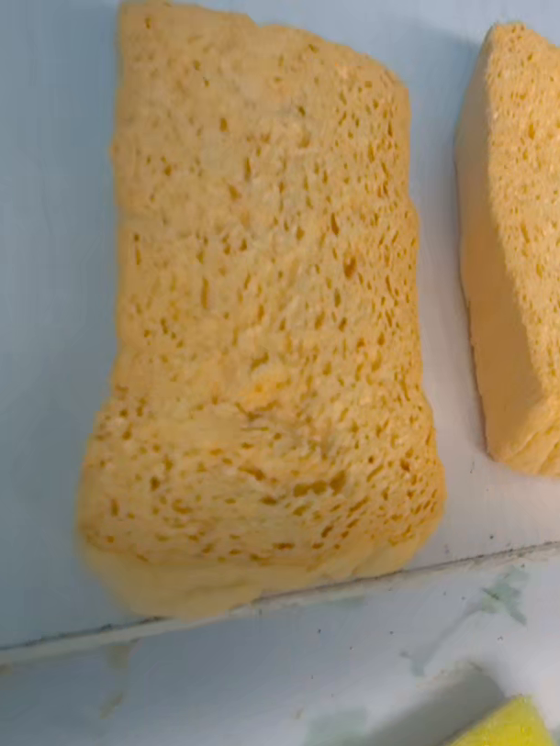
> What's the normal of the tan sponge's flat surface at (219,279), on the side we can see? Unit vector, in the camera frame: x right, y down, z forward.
[0.07, -0.44, -0.90]
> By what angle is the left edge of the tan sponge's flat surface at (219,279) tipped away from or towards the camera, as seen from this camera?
1 degree towards.
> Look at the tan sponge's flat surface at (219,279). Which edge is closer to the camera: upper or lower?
Lower.
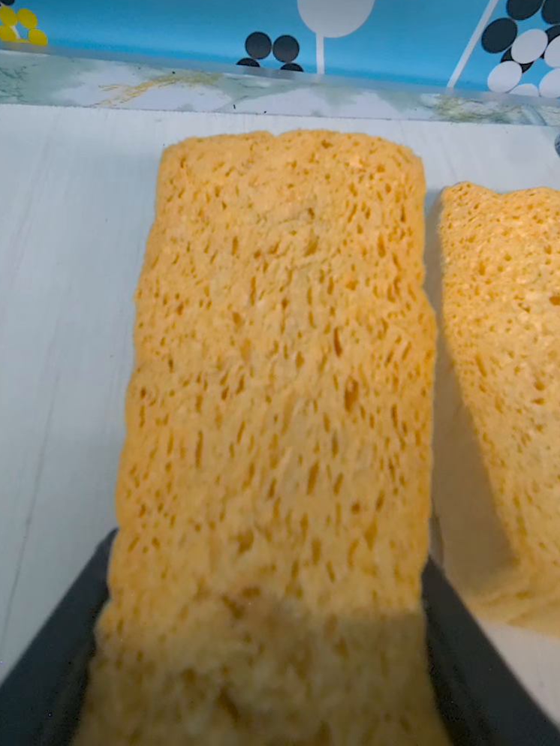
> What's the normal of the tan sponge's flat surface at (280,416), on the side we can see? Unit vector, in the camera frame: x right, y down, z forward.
[0.05, -0.28, -0.96]
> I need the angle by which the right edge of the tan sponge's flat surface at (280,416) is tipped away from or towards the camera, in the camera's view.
3 degrees away.
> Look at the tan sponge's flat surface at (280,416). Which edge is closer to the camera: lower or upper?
Lower.
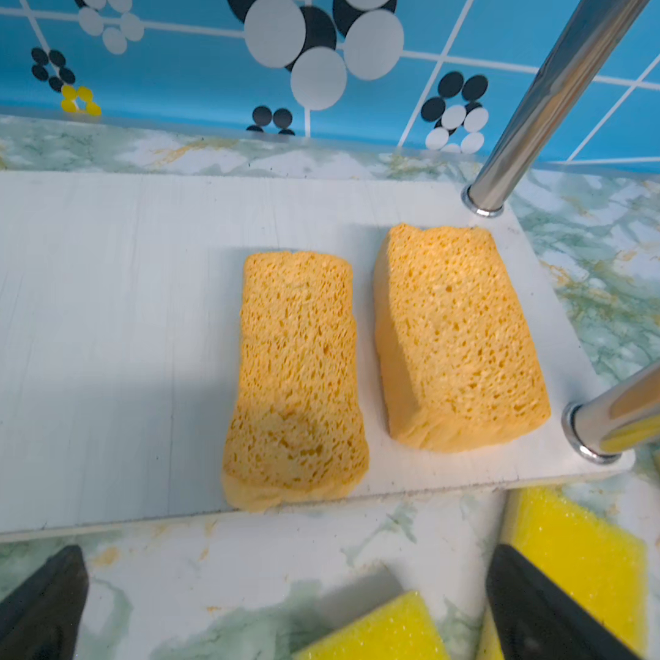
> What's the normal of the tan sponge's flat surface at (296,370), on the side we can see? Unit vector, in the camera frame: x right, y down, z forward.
[0.22, -0.51, -0.83]
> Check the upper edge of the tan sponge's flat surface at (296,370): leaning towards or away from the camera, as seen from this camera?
Away.
